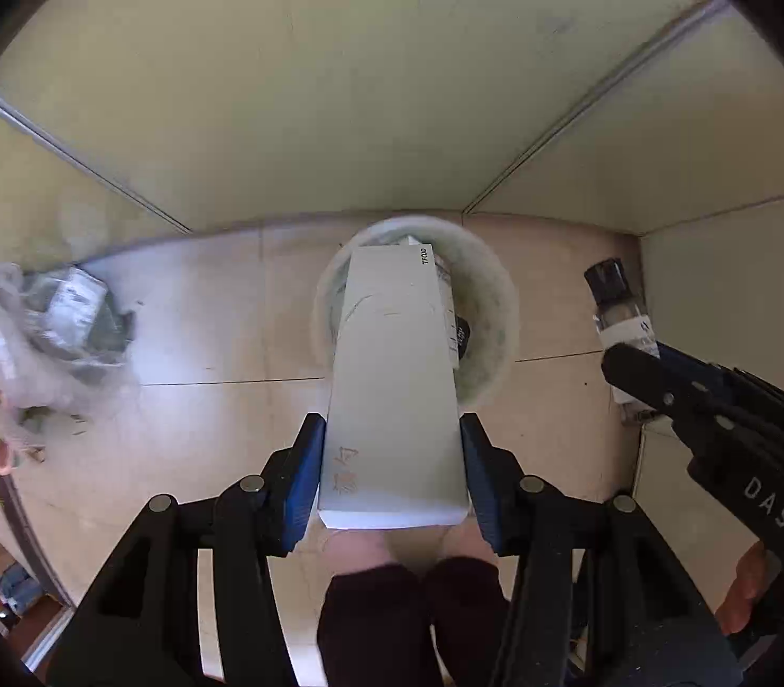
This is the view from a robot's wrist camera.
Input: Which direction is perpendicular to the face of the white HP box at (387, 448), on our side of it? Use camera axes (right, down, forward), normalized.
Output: x=0.00, y=-0.58, z=-0.82
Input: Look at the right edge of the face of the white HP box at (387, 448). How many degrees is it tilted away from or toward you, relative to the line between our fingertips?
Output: toward me by 1 degree
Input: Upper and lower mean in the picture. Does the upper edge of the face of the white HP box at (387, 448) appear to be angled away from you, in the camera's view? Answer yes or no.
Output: yes
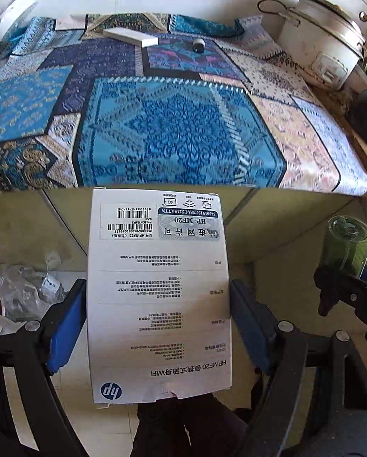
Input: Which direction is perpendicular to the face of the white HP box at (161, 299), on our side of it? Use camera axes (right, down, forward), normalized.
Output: x=0.29, y=-0.31, z=-0.91
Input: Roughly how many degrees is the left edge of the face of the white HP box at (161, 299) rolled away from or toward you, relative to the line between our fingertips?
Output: toward me by 10 degrees
